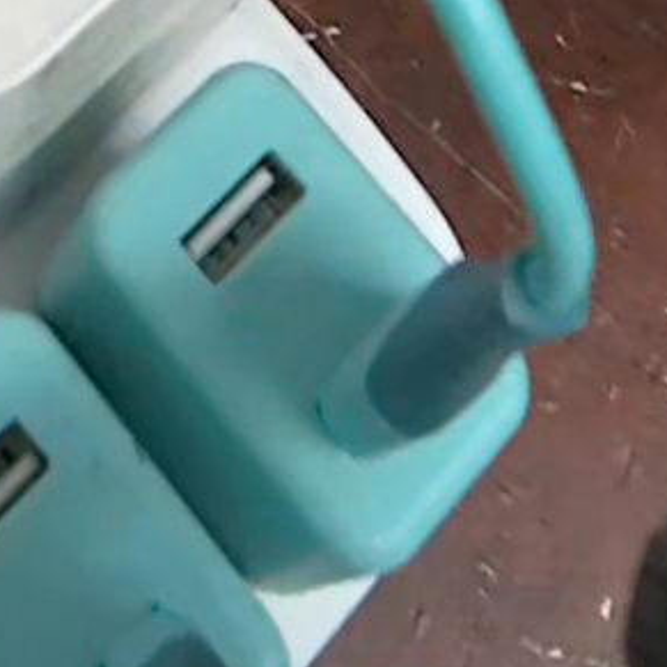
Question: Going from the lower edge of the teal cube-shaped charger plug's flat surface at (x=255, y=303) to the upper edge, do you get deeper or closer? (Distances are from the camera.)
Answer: Deeper.

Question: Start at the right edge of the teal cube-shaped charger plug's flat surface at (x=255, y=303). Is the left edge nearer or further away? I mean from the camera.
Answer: Nearer.

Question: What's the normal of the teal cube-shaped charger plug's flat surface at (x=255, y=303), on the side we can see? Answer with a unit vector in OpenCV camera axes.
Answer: [0.21, -0.17, -0.96]

